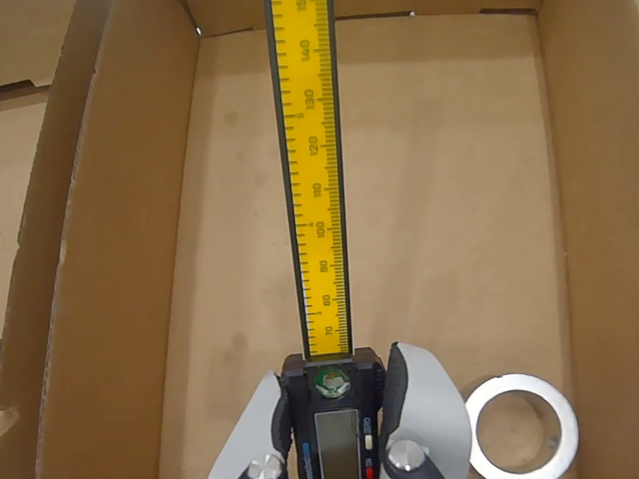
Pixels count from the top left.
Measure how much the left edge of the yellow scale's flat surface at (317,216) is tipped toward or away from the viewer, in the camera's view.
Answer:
3 degrees toward
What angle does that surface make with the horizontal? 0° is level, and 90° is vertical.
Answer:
35 degrees
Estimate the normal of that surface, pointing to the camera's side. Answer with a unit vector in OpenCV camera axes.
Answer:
x=0.05, y=0.09, z=-0.99
